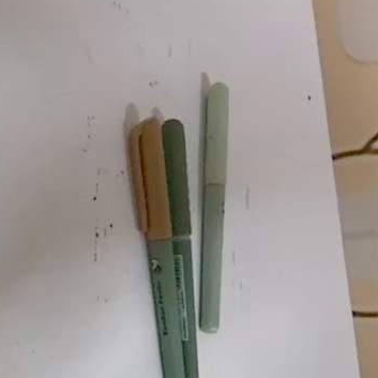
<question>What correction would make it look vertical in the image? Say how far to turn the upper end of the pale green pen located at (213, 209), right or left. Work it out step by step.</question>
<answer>Ends: upper (217, 84); lower (208, 332)
Result: turn it left by 2°</answer>
